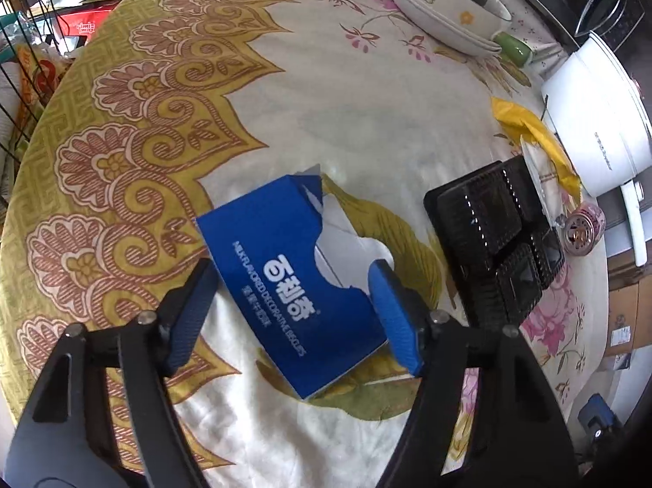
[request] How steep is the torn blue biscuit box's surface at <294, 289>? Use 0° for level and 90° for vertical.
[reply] 5°
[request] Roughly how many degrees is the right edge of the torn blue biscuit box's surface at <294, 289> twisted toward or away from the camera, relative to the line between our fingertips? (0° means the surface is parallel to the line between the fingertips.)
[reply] 4° away from the camera
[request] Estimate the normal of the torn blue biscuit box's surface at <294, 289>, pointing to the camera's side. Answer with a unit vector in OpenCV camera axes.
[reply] x=0.21, y=-0.15, z=-0.97
